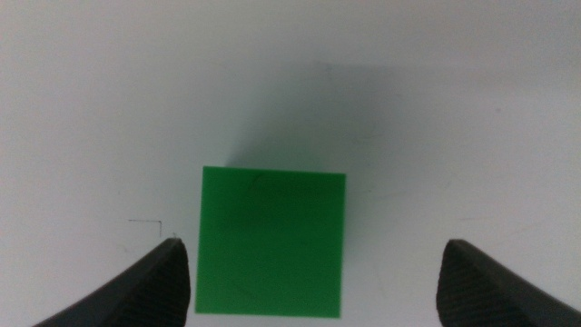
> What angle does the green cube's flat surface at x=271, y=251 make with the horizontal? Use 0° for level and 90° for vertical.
1°
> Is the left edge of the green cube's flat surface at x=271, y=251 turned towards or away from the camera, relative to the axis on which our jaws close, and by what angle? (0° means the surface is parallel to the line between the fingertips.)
Towards the camera by 5°
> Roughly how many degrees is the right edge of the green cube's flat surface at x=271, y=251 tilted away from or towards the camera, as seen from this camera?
Away from the camera by 3°
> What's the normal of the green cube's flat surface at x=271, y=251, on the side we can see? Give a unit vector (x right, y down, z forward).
[0.09, 0.00, -1.00]
